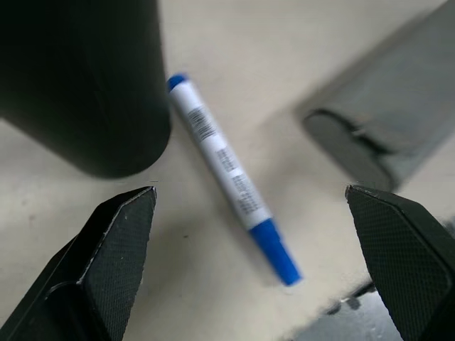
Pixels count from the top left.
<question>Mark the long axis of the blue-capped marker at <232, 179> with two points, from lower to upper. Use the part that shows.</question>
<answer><294, 284> and <172, 76></answer>
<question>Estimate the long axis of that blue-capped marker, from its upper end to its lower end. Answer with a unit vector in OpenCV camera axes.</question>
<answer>[0.48, 0.83, -0.29]</answer>
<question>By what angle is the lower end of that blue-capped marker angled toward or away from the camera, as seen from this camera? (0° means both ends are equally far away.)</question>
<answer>toward the camera by 18°</answer>
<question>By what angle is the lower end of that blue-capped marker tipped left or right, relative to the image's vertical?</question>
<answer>right by 30°</answer>
